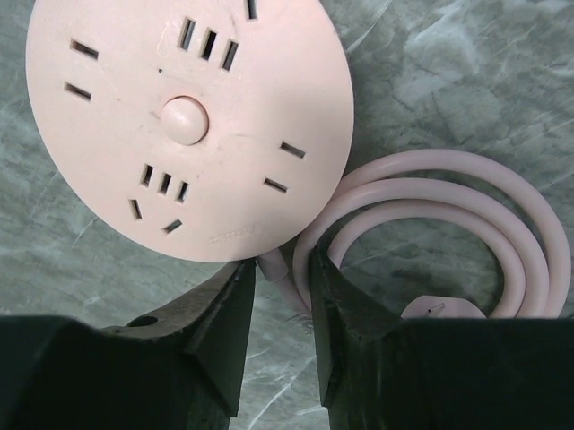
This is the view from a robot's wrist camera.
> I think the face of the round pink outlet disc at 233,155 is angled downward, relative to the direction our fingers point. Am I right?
No
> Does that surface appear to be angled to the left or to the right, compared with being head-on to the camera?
To the left
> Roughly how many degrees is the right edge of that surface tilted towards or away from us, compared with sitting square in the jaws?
Towards us by 5 deg
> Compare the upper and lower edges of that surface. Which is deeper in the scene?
The lower edge
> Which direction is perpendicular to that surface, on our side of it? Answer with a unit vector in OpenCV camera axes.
(-0.12, 0.45, -0.89)
